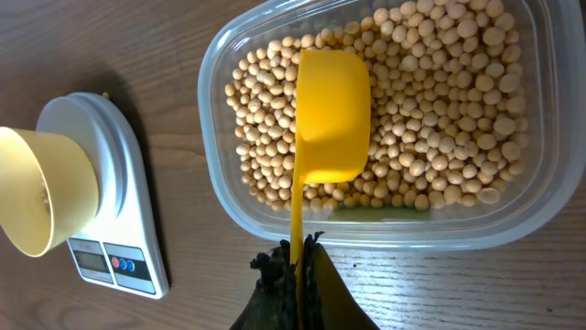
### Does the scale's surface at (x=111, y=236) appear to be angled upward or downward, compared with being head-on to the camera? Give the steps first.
Normal (right, down, forward): [-0.43, 0.30, -0.85]
Result: downward

